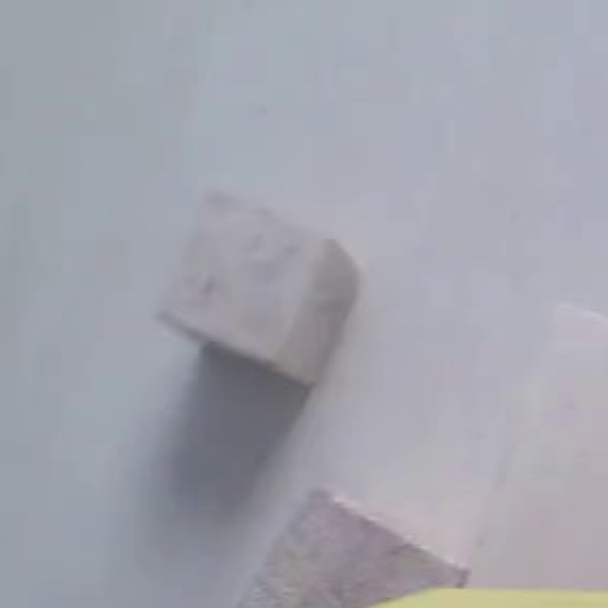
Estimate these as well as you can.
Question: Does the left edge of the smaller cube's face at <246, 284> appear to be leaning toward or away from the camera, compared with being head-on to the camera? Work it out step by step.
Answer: Normal (right, down, forward): (-0.25, -0.26, -0.93)
Result: Away from the camera.

